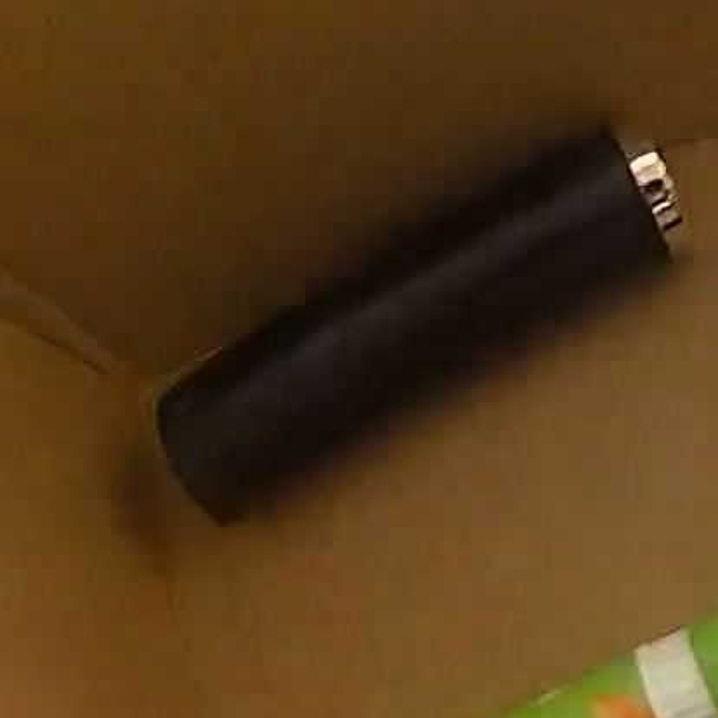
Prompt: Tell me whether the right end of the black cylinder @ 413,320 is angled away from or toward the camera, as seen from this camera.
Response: Toward.

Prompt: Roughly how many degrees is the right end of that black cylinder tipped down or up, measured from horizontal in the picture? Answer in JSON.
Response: {"direction": "up", "degrees": 32}

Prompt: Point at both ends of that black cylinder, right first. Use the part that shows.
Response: 669,173 and 172,485

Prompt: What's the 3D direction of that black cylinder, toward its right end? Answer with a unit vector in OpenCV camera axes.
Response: [0.84, -0.50, -0.21]

